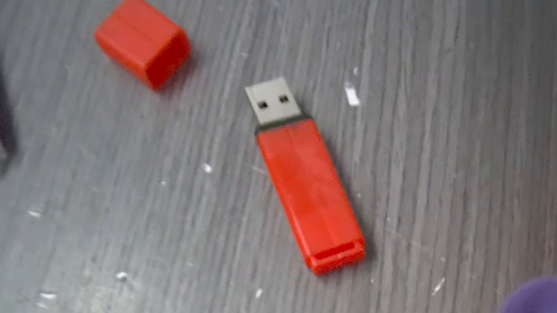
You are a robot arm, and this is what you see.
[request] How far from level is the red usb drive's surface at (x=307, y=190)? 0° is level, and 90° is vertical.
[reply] 1°
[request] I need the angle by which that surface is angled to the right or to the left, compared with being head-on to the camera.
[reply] 8° to the left
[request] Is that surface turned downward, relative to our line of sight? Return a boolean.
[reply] false
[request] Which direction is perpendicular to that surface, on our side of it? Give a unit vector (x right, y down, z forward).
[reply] x=-0.15, y=-0.58, z=-0.80
